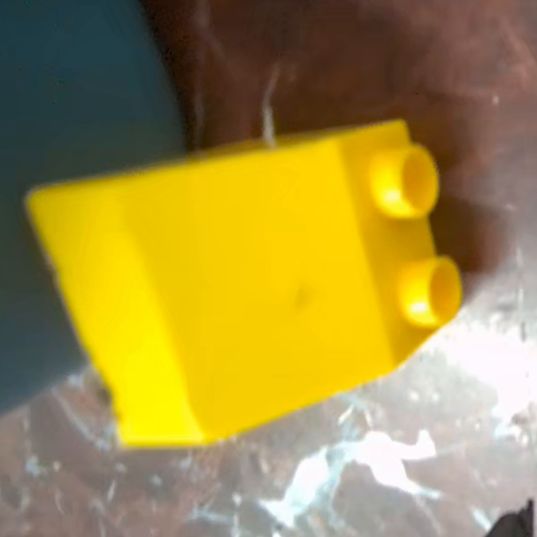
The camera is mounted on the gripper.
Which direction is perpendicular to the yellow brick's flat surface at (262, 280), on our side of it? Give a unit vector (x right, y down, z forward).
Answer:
(-0.02, 0.16, -0.99)
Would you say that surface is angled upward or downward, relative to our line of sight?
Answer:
Down.
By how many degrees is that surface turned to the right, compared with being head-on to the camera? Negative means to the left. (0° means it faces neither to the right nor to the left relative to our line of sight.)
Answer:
-2
